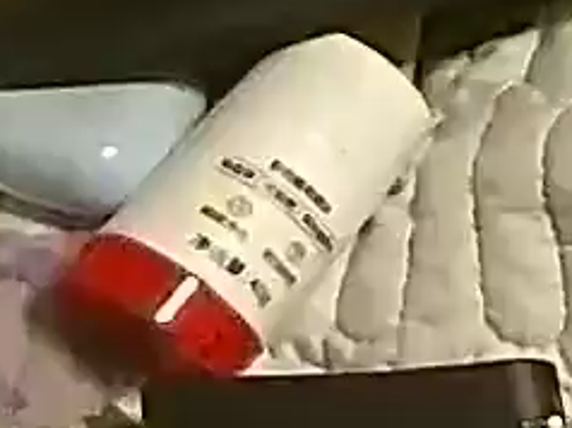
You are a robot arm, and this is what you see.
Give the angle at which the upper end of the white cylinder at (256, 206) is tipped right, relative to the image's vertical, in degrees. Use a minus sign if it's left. 39
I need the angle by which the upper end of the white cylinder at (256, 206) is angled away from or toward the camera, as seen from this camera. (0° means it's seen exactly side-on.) away from the camera by 25 degrees
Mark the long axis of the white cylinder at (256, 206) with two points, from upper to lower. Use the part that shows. (377, 52) and (133, 355)
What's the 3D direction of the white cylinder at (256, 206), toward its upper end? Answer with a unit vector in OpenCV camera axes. (0.53, -0.74, 0.42)
